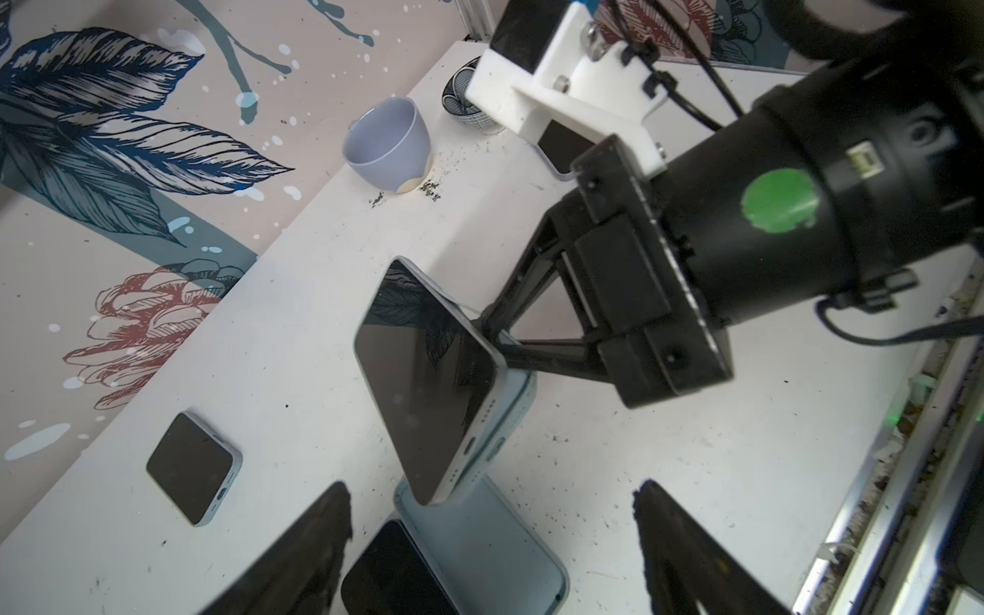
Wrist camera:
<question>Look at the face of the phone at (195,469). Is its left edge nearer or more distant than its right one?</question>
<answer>More distant.</answer>
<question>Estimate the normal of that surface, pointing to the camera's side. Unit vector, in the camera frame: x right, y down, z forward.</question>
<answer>[-0.34, -0.43, -0.84]</answer>
